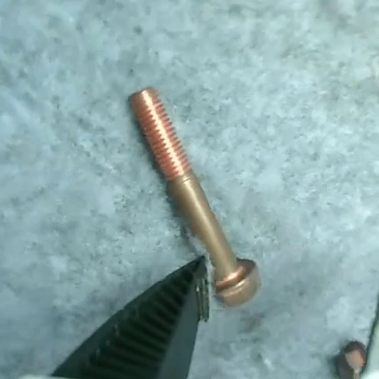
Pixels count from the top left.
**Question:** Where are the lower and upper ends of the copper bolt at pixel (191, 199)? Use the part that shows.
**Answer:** (244, 302) and (136, 92)

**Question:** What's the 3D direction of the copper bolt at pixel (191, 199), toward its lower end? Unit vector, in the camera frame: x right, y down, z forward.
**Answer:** [0.45, 0.88, 0.17]

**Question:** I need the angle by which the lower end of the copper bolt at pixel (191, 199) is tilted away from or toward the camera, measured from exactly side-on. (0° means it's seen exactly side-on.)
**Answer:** 12° away.

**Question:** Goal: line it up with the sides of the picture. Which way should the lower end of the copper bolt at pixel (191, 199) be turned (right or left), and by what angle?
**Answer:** Turn it 27° left.

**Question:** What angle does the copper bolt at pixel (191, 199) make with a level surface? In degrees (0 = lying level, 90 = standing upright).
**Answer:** 4°.

